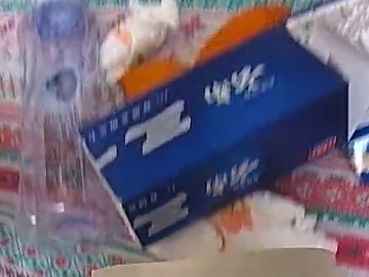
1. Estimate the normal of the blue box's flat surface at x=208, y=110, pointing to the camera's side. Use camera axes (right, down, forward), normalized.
x=-0.31, y=-0.63, z=-0.71
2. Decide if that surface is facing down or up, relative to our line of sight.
Up.
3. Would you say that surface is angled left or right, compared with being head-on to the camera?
Left.
